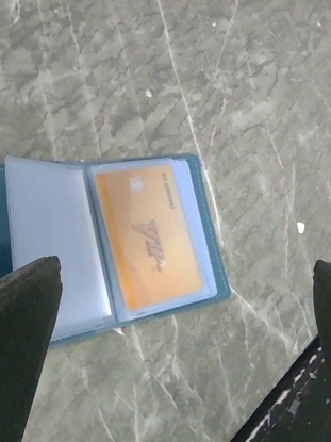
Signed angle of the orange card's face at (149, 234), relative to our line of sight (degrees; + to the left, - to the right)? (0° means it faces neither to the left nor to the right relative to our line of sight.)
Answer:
-24
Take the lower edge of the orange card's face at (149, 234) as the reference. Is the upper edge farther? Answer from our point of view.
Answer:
Yes.
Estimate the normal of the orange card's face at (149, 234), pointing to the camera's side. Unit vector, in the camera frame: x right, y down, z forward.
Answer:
(0.43, -0.21, -0.88)
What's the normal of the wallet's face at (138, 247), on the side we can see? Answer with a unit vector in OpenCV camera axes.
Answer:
(0.44, -0.20, -0.87)
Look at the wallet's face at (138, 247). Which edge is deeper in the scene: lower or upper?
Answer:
Upper.
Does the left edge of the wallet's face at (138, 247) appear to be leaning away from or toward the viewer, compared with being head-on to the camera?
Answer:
Toward.
